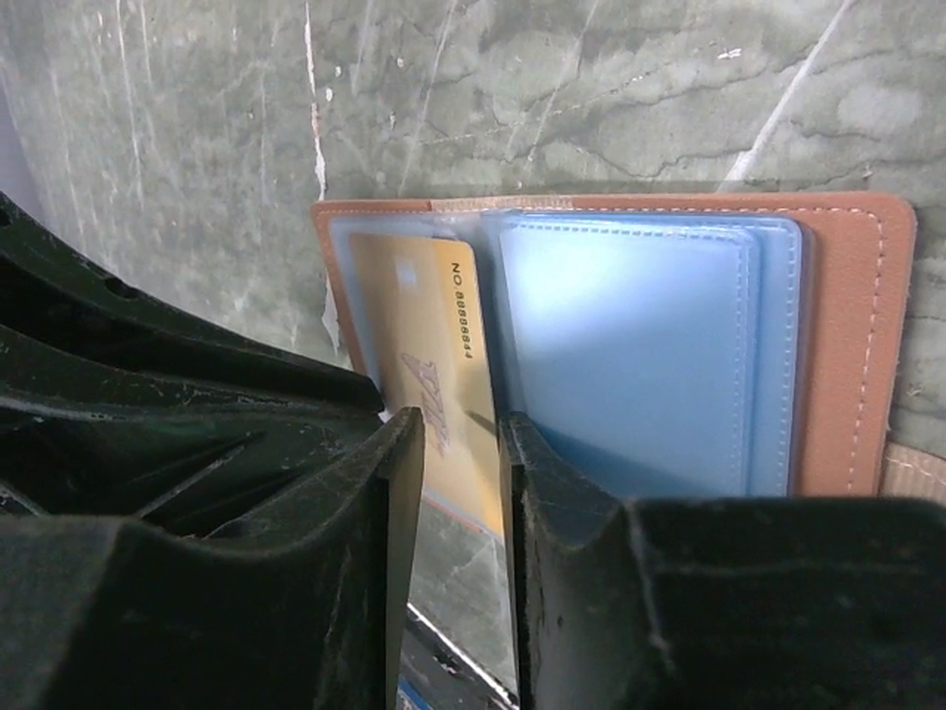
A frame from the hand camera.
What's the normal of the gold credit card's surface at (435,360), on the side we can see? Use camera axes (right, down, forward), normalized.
x=-0.74, y=0.35, z=-0.57

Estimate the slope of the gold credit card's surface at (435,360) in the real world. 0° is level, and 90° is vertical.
4 degrees

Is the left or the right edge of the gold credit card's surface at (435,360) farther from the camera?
the left edge

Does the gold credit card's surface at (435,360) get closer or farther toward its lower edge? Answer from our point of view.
farther

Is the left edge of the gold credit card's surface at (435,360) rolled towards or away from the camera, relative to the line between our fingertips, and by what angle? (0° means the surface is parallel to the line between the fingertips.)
47 degrees away from the camera

